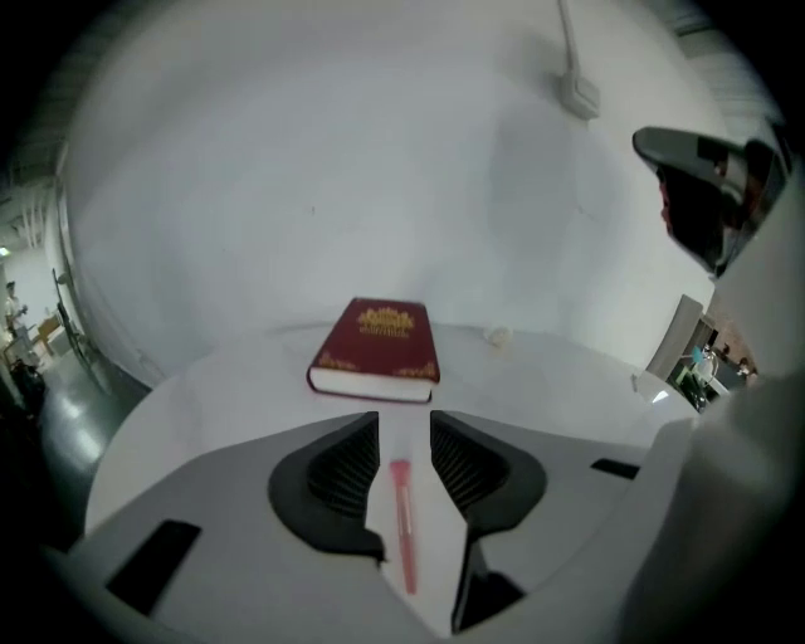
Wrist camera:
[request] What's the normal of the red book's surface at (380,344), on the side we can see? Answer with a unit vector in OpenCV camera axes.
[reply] (0.10, -0.86, -0.49)
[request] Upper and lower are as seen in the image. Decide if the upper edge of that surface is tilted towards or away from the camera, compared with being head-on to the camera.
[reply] away from the camera
